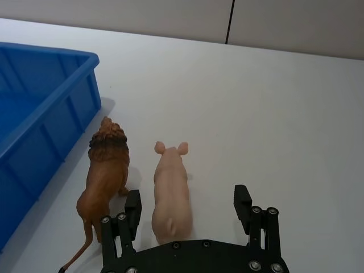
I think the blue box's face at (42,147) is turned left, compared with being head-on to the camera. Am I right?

No.

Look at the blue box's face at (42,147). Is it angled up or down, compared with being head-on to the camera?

Down.

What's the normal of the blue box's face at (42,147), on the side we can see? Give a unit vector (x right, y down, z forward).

(0.98, 0.21, -0.02)

